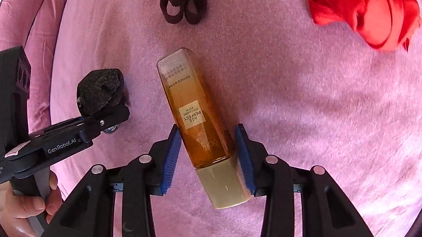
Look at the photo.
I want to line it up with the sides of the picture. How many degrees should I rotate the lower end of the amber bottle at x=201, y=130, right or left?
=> Turn it 22 deg left
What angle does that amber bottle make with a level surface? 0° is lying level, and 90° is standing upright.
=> 4 deg
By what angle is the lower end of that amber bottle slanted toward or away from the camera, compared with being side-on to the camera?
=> 3 deg toward
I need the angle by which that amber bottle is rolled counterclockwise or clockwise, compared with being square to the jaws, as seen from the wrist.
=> 25 deg counterclockwise
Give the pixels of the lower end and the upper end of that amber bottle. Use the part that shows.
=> x=234, y=206 and x=172, y=51
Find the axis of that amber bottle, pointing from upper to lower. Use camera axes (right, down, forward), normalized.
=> [0.37, 0.92, -0.08]
